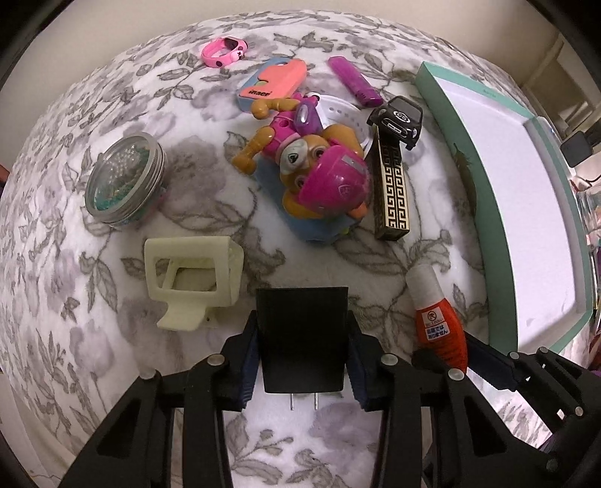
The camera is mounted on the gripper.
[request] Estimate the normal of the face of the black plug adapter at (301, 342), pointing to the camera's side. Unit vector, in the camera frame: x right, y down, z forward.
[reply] (-0.03, -0.10, -0.99)
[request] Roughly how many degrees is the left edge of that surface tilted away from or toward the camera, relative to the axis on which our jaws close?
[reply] away by 3°
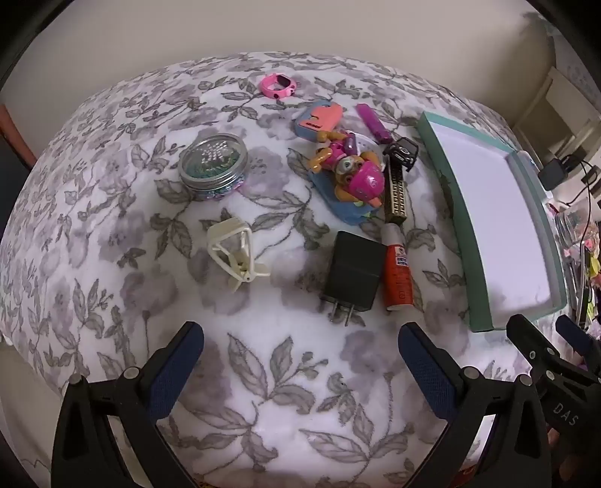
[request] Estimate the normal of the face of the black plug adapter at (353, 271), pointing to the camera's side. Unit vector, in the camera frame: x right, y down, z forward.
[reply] (-0.02, -0.32, -0.95)
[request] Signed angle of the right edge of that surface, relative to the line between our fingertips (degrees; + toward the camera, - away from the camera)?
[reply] 2
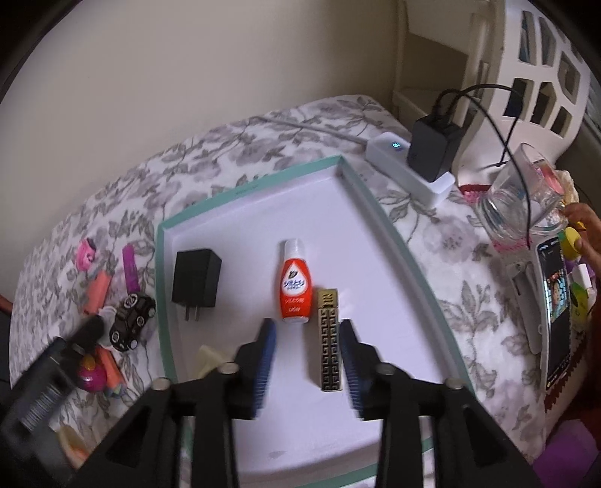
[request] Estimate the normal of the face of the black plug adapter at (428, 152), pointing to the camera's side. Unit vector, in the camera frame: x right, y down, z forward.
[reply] (-0.78, 0.60, -0.18)
